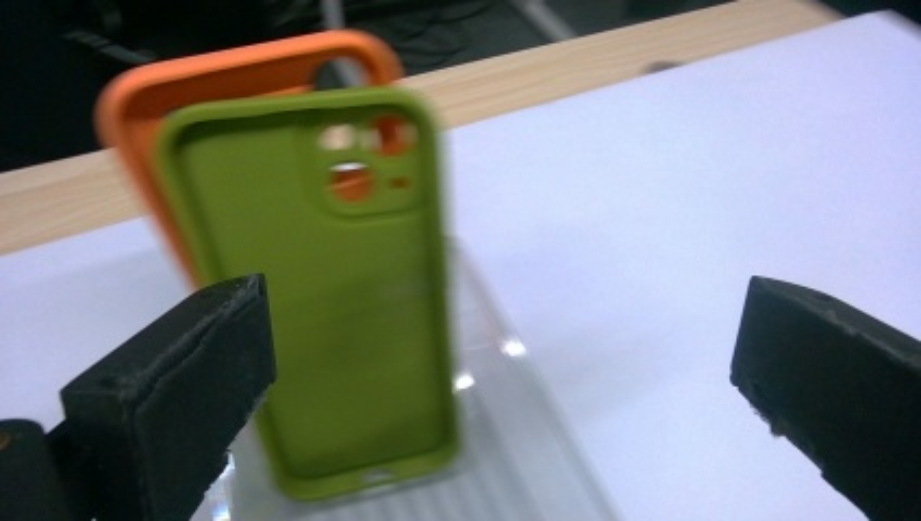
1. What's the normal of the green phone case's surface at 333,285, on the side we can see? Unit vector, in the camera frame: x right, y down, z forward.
x=0.19, y=0.50, z=-0.84
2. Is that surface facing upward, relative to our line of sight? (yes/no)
No.
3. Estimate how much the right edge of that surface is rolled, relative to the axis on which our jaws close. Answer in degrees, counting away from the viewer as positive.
11
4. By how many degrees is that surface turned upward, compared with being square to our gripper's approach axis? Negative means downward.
-12
